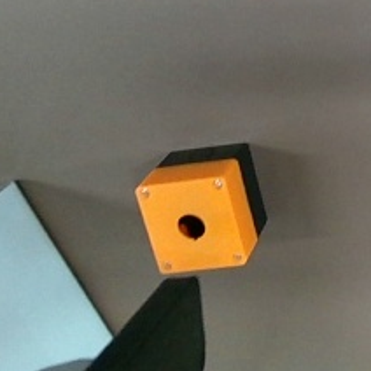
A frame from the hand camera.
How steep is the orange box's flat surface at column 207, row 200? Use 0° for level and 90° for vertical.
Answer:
0°.
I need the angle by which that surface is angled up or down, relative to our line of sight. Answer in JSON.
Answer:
{"direction": "down", "degrees": 30}
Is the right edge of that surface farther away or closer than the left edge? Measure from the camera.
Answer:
Closer.
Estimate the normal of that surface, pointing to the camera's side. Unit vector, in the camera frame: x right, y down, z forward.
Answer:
[-0.34, 0.46, -0.82]
